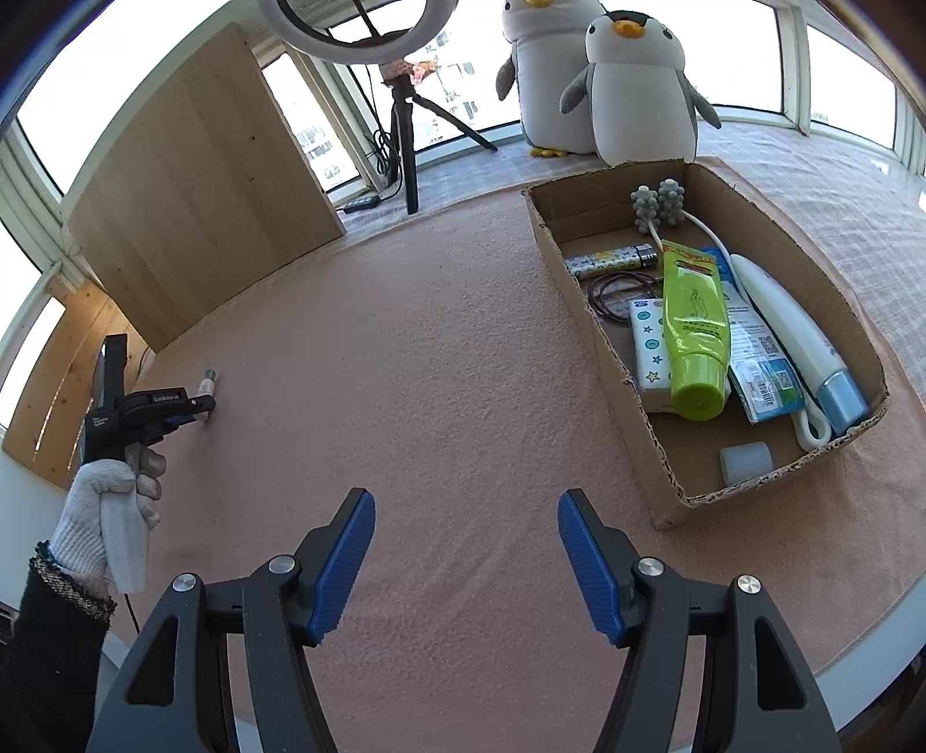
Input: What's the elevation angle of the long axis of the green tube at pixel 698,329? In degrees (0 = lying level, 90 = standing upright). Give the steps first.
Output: Ends: upper 686,239; lower 699,420
Axis, lower to upper (right, down, forward): x=0.43, y=-0.69, z=0.58
Up: x=-0.32, y=-0.54, z=-0.78
Result: 13 degrees.
